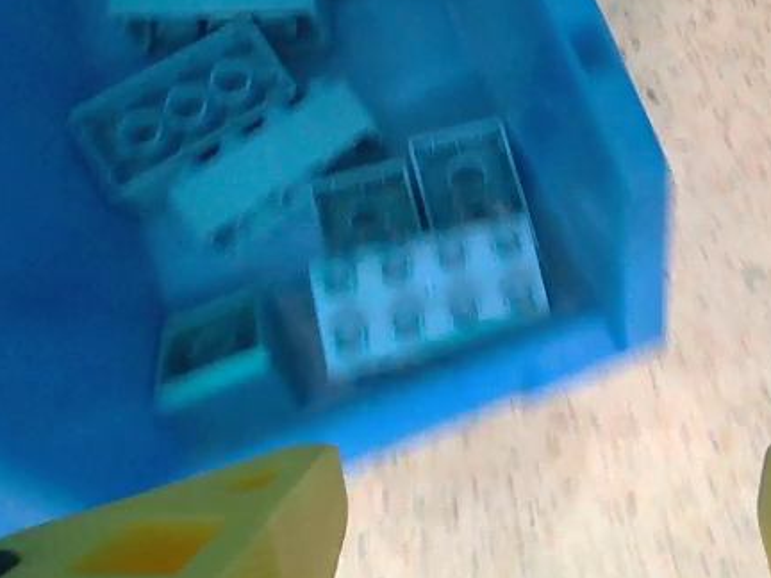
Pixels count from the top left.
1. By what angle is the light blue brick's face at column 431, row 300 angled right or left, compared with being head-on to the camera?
Left by 4°
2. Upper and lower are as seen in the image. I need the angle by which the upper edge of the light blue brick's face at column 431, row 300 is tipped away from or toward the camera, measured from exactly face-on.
Away by 8°
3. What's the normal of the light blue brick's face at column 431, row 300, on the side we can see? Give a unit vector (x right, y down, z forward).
x=-0.12, y=-0.16, z=-0.98
